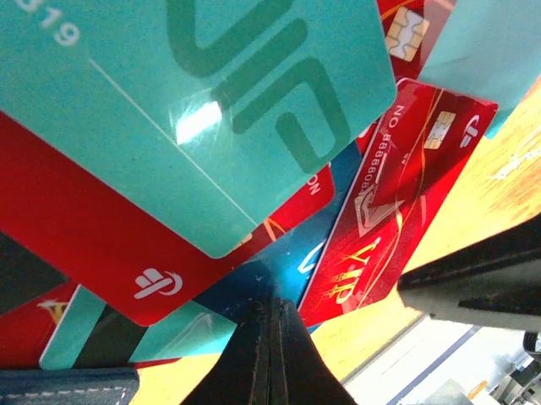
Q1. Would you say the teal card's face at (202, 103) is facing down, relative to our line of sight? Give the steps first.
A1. Normal (right, down, forward): [0.49, 0.52, -0.70]
Result: Yes.

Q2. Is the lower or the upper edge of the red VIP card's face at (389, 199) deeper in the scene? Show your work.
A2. Normal (right, down, forward): [0.52, 0.52, -0.68]
Result: Lower.

